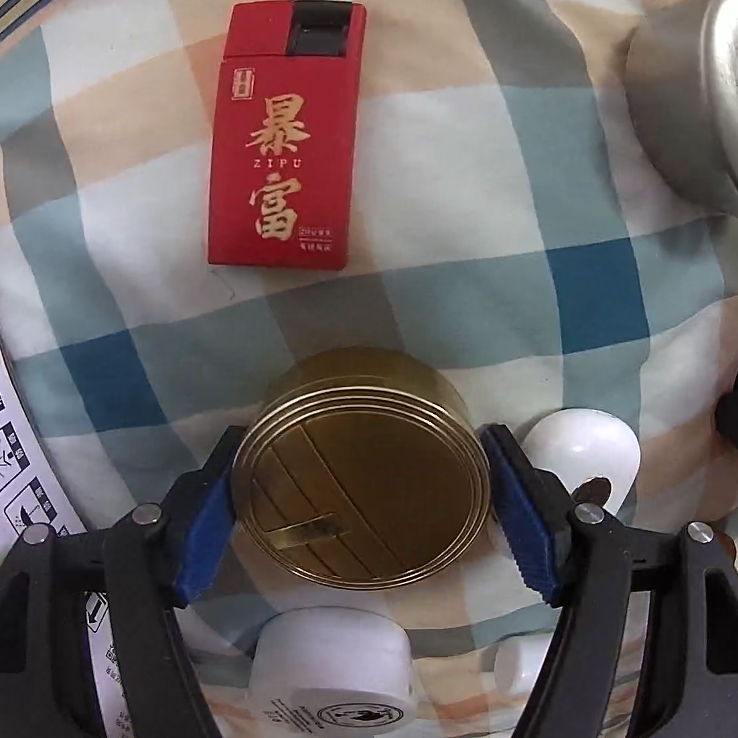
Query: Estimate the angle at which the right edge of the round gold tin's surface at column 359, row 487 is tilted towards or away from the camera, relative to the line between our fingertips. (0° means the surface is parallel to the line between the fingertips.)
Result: 1 degree towards the camera
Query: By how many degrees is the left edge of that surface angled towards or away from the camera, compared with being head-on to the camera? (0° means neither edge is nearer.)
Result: 1 degree away from the camera
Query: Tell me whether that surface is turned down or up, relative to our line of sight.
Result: down
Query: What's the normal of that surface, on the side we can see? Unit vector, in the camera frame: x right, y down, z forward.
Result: [0.00, 0.27, -0.96]
